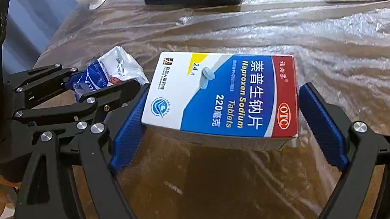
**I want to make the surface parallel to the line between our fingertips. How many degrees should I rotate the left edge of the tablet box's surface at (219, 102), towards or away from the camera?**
turn it towards the camera by 5 degrees

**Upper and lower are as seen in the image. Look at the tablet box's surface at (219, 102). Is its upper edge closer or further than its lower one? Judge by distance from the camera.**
further

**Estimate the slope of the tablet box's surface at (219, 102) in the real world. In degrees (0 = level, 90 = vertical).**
7 degrees

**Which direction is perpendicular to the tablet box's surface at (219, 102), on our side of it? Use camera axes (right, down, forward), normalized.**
x=-0.23, y=-0.31, z=-0.92

